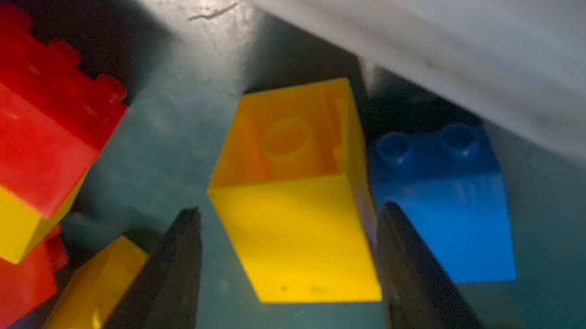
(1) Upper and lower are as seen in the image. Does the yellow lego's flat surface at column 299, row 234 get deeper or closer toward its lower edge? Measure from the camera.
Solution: Deeper
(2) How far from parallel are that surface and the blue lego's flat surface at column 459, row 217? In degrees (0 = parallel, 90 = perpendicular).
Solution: 2 degrees
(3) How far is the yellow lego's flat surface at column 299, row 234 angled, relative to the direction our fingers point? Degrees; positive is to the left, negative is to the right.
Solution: 8
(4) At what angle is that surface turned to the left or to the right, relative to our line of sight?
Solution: 8 degrees to the left
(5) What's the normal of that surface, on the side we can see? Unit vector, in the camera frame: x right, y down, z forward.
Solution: (-0.10, 0.69, -0.71)
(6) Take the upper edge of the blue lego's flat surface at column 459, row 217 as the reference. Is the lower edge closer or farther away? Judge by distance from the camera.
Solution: Farther away
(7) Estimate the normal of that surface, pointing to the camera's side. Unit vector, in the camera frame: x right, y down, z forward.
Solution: (-0.13, 0.71, -0.70)
